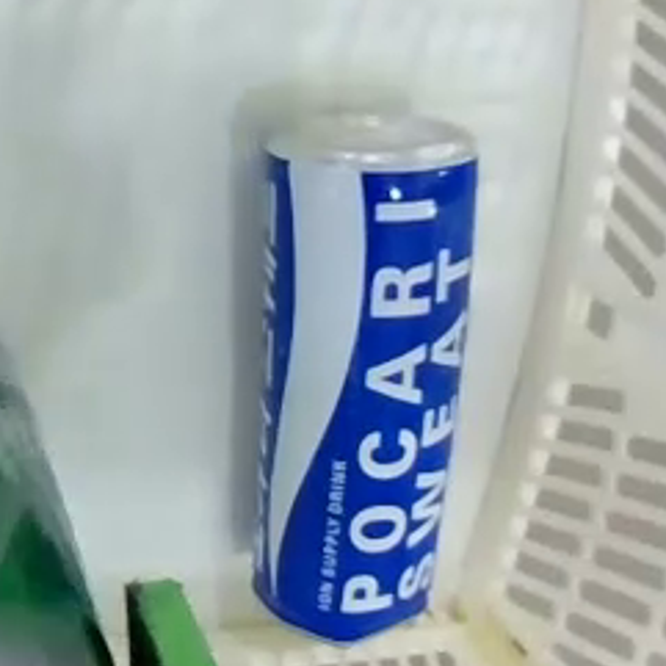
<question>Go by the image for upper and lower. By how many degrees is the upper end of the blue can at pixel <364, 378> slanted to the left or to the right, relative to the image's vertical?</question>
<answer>3° right.</answer>
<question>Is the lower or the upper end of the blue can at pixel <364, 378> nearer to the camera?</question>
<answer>Upper.</answer>
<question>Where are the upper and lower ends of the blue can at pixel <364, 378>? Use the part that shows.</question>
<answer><367, 115> and <339, 640></answer>
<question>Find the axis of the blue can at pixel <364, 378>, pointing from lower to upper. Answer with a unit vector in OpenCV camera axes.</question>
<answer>x=0.03, y=-0.91, z=-0.41</answer>
